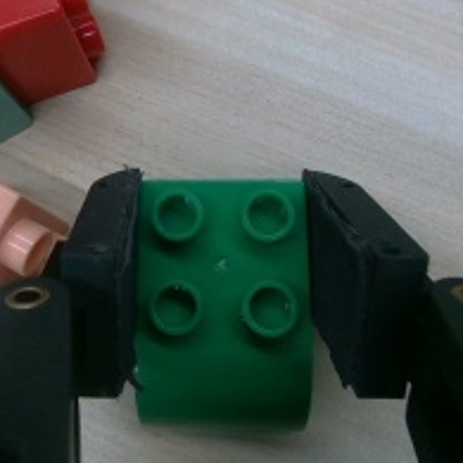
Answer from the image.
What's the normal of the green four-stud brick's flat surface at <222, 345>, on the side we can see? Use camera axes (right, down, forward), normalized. [0.07, -0.15, -0.99]
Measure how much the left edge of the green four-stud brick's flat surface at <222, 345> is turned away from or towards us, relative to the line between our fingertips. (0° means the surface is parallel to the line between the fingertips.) 2° away
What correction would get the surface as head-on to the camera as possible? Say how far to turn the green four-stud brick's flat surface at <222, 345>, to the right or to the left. turn it 3° left
